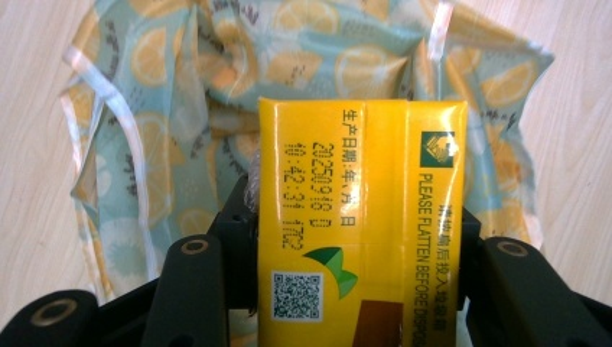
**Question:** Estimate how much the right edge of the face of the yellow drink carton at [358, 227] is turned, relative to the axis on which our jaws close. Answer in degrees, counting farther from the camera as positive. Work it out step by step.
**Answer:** Normal (right, down, forward): x=0.02, y=0.04, z=-1.00
Line between the fingertips: x=1.00, y=0.00, z=0.00
Result: 1

